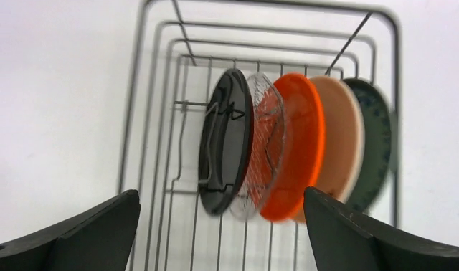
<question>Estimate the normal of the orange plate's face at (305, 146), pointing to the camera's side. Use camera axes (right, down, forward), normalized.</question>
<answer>(-0.92, -0.15, -0.37)</answer>
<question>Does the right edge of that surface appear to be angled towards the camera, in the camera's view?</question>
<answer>Yep</answer>
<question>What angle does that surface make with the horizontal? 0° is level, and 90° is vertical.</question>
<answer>67°</answer>
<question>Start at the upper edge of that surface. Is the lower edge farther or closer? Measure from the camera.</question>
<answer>Closer</answer>
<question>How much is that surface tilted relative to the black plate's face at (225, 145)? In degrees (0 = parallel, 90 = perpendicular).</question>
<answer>1°</answer>
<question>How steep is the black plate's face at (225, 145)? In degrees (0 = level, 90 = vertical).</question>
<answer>66°</answer>
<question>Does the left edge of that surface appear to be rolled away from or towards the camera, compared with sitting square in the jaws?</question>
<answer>Away</answer>
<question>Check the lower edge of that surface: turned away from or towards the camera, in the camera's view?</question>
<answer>Towards</answer>
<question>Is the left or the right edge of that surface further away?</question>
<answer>Left</answer>
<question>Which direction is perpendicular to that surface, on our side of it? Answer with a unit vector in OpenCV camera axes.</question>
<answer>(-0.91, -0.14, -0.39)</answer>
